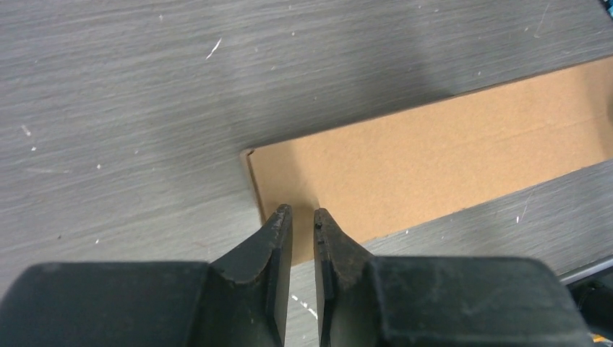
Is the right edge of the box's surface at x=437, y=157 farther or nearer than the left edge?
Farther.

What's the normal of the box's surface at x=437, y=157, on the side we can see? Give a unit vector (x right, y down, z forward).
x=0.17, y=-0.03, z=-0.99

